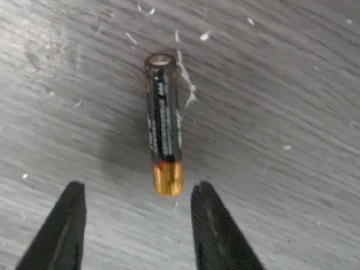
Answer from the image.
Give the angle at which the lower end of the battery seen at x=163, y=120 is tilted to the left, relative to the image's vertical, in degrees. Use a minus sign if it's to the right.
-5
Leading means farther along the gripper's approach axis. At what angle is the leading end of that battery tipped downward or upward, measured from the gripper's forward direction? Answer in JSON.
{"direction": "up", "degrees": 74}
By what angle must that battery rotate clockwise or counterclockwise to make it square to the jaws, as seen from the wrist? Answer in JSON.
{"turn": "CW", "degrees": 6}
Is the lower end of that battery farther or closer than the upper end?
farther
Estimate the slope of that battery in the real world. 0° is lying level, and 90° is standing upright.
4°
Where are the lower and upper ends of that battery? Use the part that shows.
x=170, y=196 and x=158, y=53
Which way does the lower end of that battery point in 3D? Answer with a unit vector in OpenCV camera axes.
(0.06, 0.86, 0.50)
